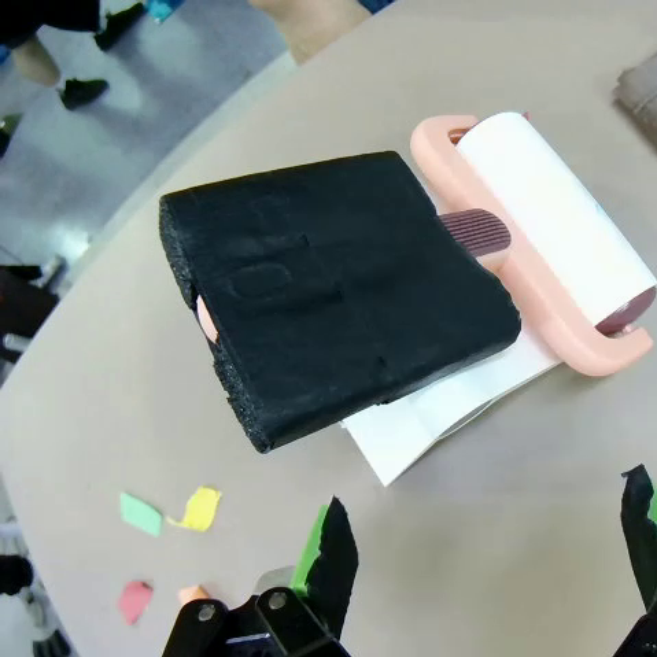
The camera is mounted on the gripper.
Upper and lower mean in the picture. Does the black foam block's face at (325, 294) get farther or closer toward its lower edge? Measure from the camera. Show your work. Normal (right, down, forward): (0.22, -0.48, -0.85)
Result: closer
